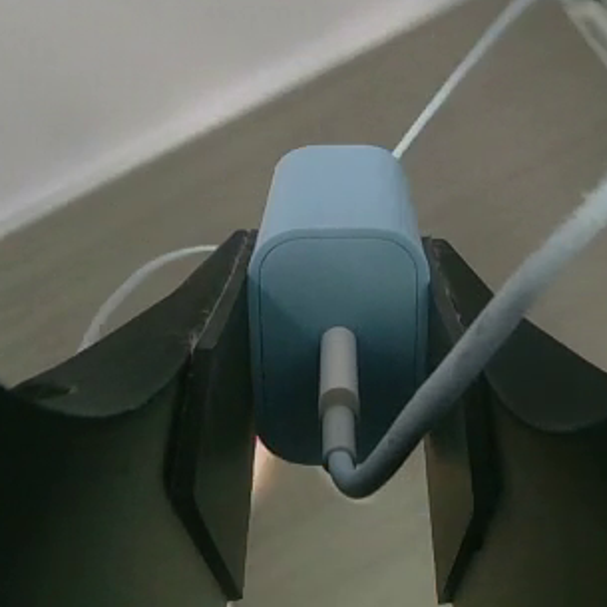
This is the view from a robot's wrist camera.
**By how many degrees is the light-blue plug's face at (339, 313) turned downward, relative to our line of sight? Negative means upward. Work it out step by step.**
Normal (right, down, forward): x=-0.08, y=0.38, z=-0.92
Result: 23

